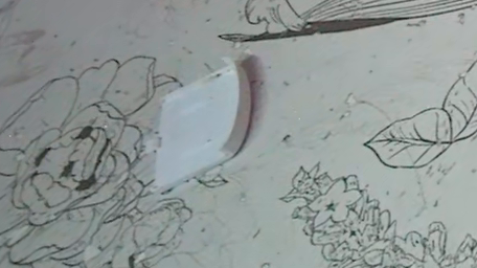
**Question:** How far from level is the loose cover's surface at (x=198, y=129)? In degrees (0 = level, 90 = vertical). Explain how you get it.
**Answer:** Normal (right, down, forward): x=-0.65, y=-0.44, z=-0.61
Up: x=-0.63, y=-0.44, z=-0.64
Result: 2°

